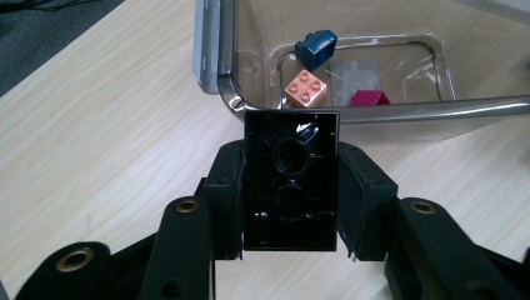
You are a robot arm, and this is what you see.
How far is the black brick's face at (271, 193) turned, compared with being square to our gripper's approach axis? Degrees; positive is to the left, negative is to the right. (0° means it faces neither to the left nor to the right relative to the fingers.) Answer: 1
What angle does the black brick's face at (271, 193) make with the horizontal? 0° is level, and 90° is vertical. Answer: 14 degrees
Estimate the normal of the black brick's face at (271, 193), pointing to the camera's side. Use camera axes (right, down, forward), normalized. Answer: x=-0.02, y=-0.02, z=-1.00
